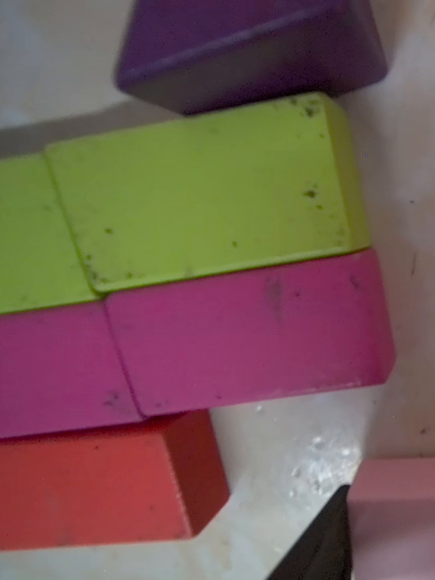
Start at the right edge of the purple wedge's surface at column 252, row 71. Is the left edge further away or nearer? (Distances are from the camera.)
nearer
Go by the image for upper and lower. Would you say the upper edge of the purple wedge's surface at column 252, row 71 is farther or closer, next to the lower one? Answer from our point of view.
closer
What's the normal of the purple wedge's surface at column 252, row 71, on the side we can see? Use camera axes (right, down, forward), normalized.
x=0.30, y=0.95, z=-0.03
